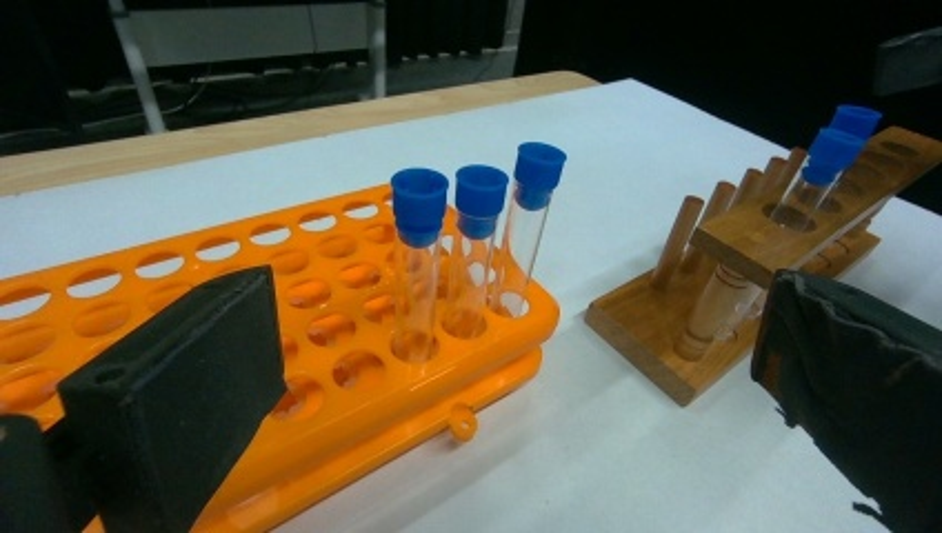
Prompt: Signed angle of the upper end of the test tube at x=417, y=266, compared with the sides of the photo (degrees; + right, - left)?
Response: 2

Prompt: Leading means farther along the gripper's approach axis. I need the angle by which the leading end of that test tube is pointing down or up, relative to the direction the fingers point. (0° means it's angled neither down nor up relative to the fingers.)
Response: 66 degrees down

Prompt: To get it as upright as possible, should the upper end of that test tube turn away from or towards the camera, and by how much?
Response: Turn it 1 degree away from the camera

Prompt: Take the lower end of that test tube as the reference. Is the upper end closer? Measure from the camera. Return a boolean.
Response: True

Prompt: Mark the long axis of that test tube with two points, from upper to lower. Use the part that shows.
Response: x=421, y=169 and x=413, y=363

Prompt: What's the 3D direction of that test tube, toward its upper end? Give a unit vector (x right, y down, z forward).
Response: [0.10, -0.75, -0.66]

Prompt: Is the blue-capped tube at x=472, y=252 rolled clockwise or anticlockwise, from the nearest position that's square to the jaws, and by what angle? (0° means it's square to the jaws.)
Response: 6 degrees clockwise

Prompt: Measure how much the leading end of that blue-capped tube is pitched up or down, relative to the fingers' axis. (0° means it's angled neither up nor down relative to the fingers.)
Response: 65 degrees down

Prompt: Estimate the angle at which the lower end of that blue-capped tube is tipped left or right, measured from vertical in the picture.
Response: 7 degrees left

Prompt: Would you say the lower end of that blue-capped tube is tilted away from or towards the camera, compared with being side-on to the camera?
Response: Away

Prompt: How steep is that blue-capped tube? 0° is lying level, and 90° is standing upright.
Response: 87 degrees

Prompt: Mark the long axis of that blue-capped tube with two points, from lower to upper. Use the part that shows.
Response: x=461, y=338 and x=482, y=165

